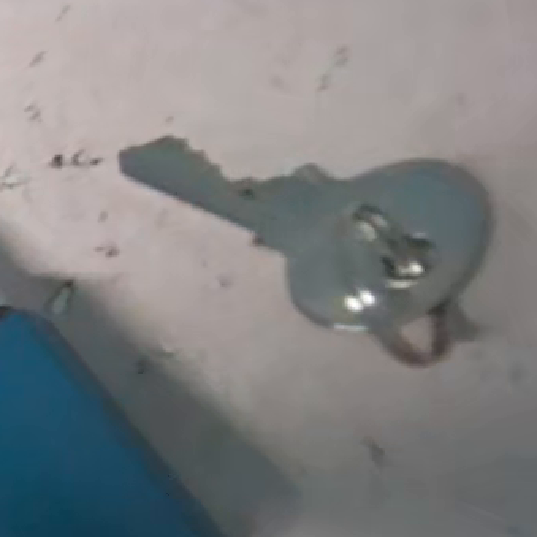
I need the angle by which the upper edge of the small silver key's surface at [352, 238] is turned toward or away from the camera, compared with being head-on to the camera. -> 18° away from the camera.
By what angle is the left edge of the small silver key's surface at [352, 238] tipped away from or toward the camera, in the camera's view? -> 16° away from the camera.
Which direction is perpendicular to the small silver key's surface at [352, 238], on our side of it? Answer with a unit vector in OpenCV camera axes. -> (-0.30, -0.28, -0.91)
